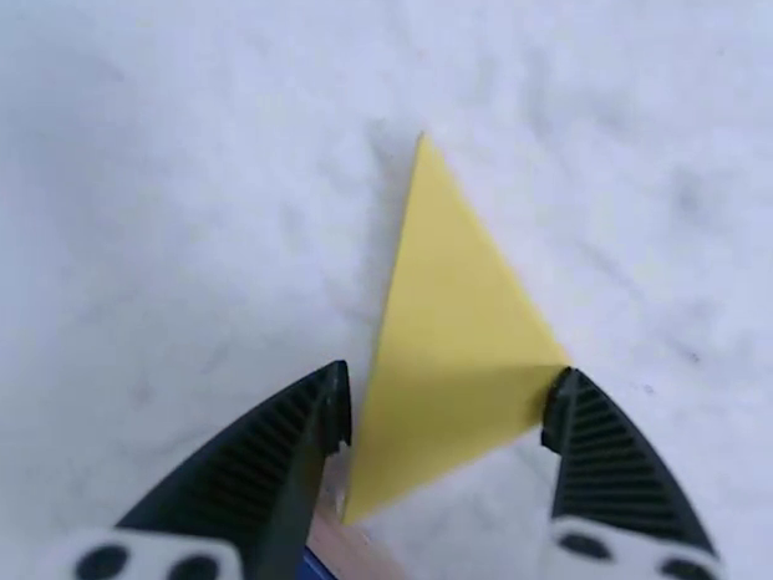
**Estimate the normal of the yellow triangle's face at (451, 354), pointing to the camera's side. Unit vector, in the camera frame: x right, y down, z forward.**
x=-0.08, y=0.30, z=-0.95

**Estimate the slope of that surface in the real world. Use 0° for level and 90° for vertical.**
9 deg

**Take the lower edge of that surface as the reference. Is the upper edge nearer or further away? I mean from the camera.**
nearer

